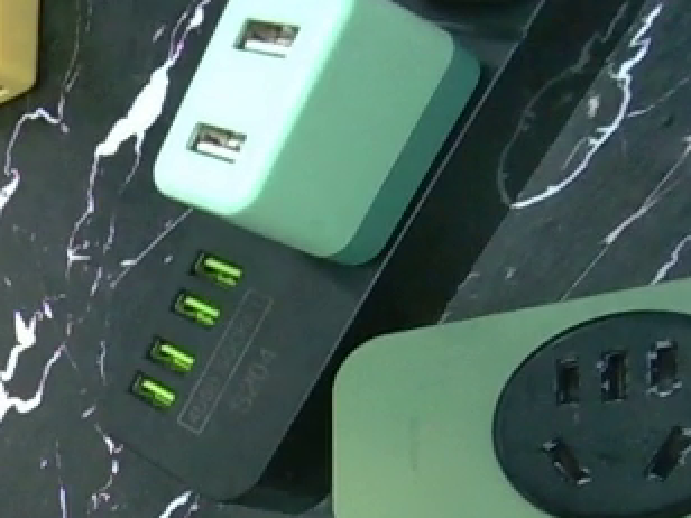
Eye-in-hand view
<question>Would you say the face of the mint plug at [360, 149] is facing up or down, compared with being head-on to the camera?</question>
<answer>down</answer>
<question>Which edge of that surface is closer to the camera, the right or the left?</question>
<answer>the left edge</answer>
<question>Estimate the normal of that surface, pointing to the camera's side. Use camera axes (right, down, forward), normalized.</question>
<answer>x=0.75, y=0.33, z=-0.57</answer>
